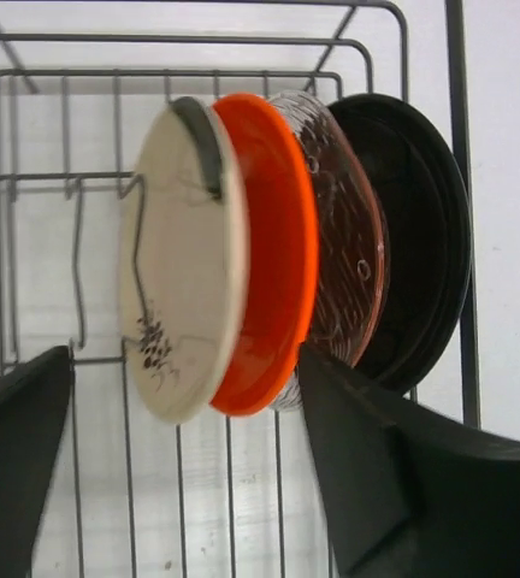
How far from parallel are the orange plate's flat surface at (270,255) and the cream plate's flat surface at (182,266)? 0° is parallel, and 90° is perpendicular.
2 deg.

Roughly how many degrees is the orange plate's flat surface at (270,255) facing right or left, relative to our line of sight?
Left by 52 deg.

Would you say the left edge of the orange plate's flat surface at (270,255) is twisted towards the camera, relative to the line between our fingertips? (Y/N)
N

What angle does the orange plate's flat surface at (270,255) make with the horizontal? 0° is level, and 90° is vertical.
65 deg.

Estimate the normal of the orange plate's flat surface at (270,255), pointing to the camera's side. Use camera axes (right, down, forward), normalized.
[-0.80, -0.01, -0.60]

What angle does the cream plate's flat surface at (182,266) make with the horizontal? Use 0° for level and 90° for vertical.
63 deg.

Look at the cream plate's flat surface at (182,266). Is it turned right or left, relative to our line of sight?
Left.

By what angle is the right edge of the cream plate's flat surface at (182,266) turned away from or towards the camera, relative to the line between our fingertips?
Towards by 58 deg.

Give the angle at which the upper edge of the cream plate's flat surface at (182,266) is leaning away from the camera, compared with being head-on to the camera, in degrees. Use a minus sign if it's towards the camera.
3

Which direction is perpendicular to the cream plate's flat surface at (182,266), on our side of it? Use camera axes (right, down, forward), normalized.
[-0.78, -0.01, -0.63]

